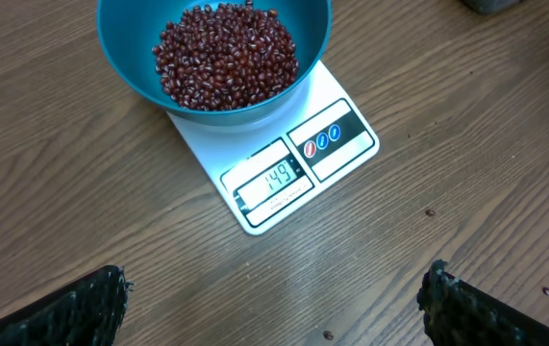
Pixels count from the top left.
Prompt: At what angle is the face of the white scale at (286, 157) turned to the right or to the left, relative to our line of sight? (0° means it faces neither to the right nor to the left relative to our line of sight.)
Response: Right by 7 degrees

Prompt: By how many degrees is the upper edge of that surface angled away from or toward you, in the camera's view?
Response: Away by 12 degrees

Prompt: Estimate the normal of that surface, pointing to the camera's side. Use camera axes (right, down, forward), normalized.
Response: (0.08, -0.16, -0.98)

